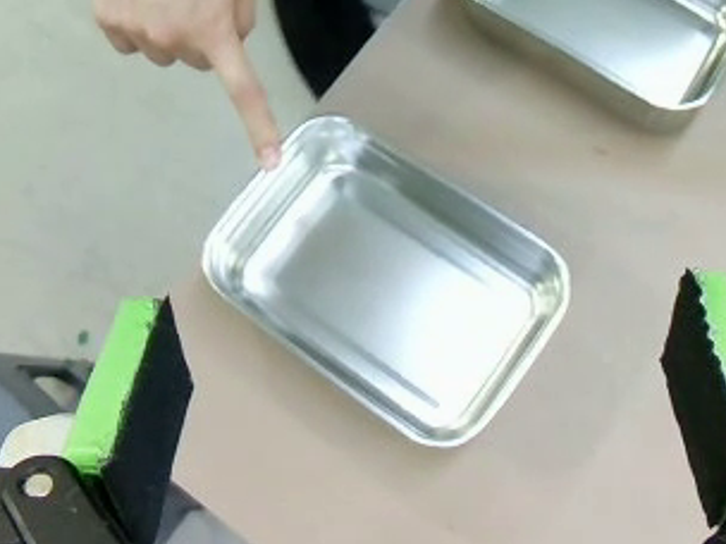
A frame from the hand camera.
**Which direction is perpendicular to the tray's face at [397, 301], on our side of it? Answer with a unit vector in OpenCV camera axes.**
x=-0.09, y=-0.24, z=-0.97

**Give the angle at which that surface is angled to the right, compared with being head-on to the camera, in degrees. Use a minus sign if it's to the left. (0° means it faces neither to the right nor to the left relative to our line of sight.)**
-3

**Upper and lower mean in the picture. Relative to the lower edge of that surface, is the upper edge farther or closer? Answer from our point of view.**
Farther.

